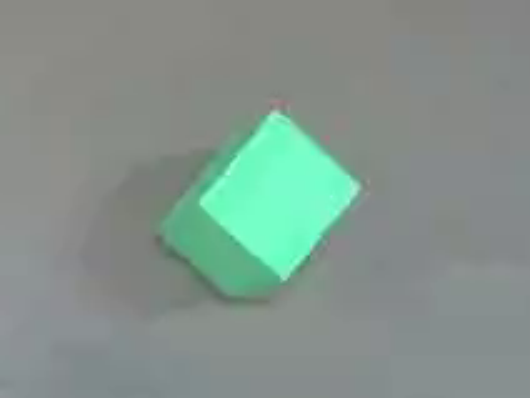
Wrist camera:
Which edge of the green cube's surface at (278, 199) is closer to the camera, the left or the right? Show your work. Normal (right, down, forward): x=0.46, y=-0.23, z=-0.86
Result: left
